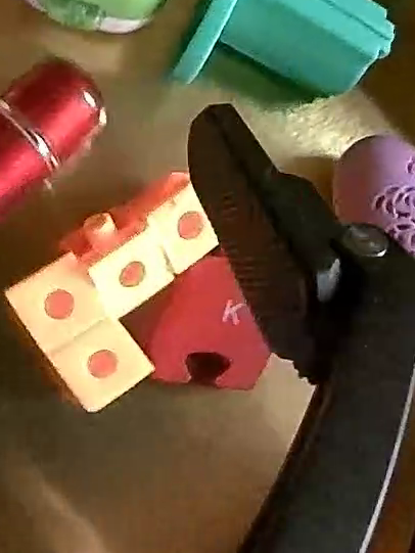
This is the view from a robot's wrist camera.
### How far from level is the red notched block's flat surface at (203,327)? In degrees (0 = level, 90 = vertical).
2°

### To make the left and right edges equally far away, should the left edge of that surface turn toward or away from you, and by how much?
turn it away from me by 16°

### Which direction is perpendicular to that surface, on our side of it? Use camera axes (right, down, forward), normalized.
[0.28, -0.06, -0.96]

